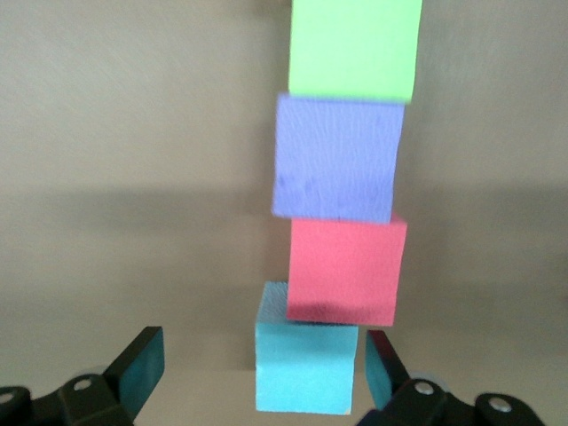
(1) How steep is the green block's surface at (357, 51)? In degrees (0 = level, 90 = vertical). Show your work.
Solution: Normal (right, down, forward): [-0.07, 0.23, -0.97]
Up: [-0.05, 0.24, -0.97]
Result: 2 degrees
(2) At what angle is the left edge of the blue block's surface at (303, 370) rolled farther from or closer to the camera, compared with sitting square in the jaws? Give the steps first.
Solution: Normal (right, down, forward): [-0.07, 0.26, -0.96]
Line between the fingertips: [1.00, -0.02, -0.01]
Result: Farther by 4 degrees
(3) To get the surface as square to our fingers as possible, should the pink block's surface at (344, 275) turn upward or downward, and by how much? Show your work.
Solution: Normal (right, down, forward): [-0.10, 0.24, -0.97]
Fingers: [0.01, -0.08, 1.00]
Result: Turn it up by 9 degrees
